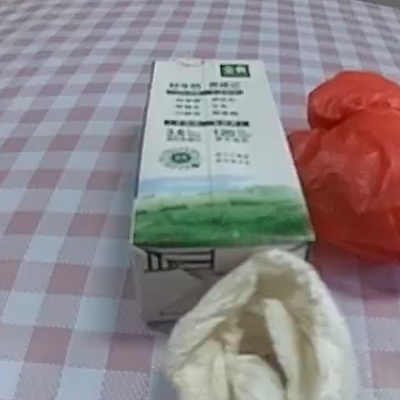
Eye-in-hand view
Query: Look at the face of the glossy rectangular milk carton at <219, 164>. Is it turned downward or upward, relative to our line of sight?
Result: upward
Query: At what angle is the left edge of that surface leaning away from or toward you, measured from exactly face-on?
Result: toward me by 5°
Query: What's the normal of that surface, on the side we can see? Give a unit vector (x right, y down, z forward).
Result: (0.01, -0.77, -0.63)
